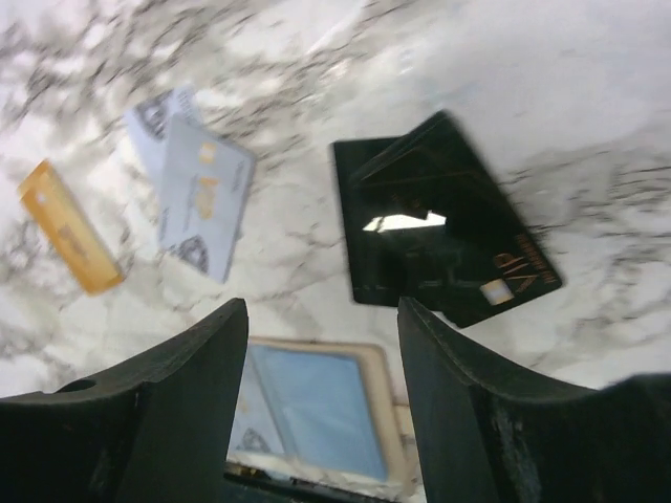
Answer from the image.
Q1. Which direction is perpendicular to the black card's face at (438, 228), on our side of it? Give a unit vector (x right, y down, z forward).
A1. (-0.41, 0.39, -0.82)

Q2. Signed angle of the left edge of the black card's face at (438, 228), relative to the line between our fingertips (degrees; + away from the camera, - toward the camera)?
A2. 24

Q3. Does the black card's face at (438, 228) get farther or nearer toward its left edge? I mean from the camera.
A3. Farther

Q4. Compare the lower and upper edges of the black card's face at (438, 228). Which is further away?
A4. The lower edge

